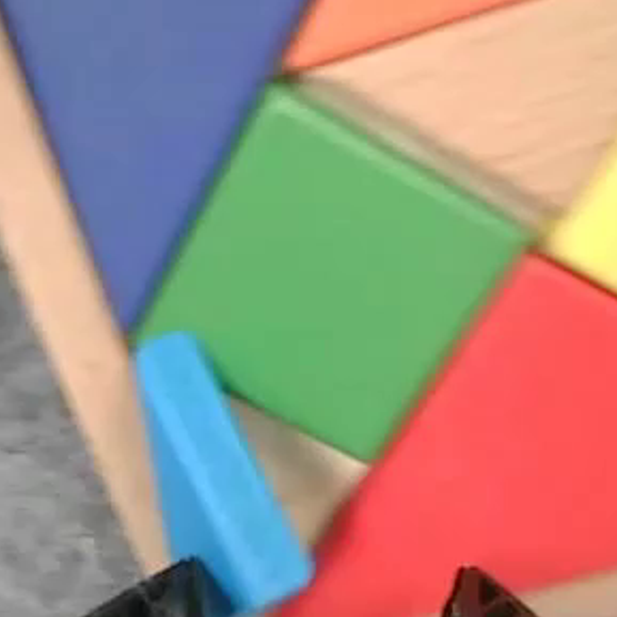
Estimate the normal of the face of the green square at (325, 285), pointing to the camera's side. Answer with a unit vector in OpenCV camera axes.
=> [0.05, 0.32, -0.95]
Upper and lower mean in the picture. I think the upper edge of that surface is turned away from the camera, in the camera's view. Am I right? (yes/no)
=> No
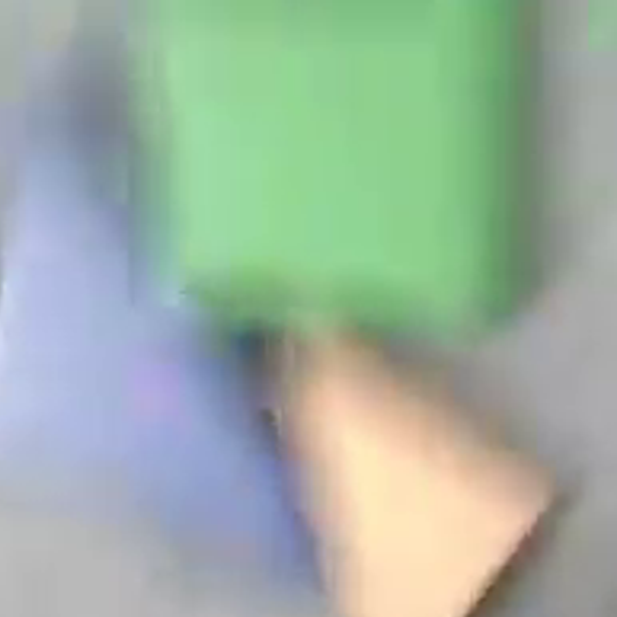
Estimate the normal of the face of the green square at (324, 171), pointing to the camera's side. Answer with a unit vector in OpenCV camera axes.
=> [-0.37, 0.19, -0.91]
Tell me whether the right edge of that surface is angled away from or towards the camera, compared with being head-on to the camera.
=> Towards the camera
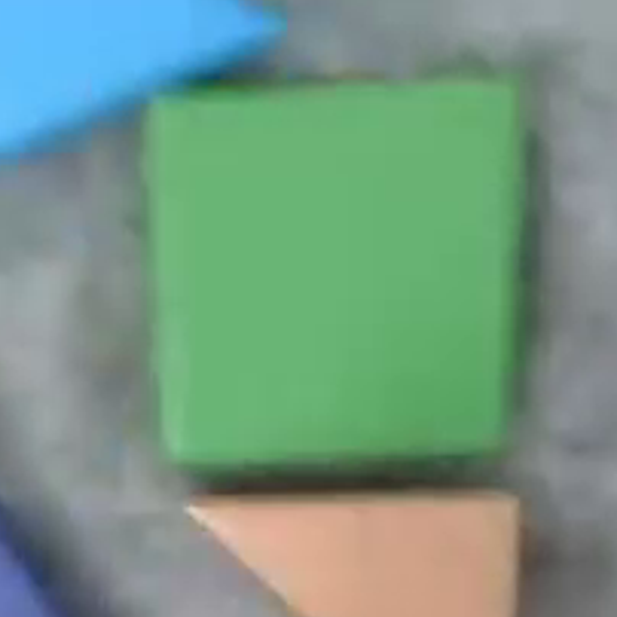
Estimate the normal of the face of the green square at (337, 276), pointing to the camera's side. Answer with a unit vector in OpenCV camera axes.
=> [0.07, 0.07, -0.99]
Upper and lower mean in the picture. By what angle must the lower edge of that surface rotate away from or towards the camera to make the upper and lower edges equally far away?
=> Turn it towards the camera by 3°
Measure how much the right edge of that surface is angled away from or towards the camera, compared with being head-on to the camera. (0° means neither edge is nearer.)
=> Away from the camera by 5°
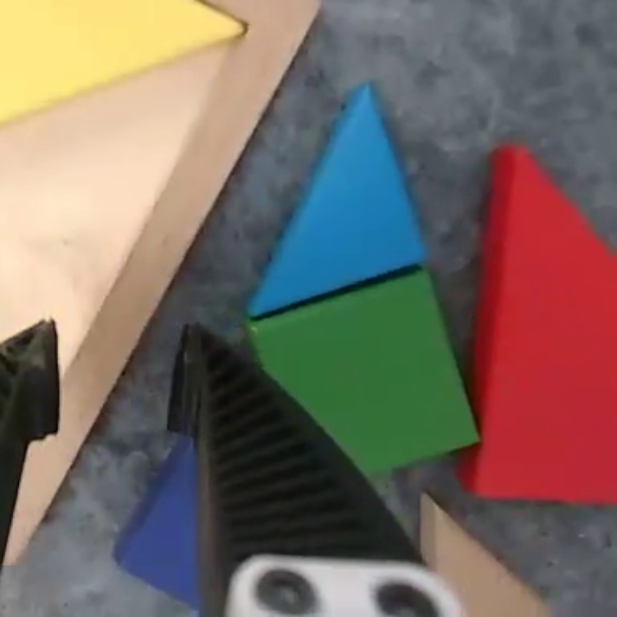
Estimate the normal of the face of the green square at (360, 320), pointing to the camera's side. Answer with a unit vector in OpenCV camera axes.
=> [0.22, 0.25, -0.94]
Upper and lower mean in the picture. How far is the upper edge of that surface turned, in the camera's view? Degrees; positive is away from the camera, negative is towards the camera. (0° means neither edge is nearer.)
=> -16
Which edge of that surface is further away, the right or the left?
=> The right edge
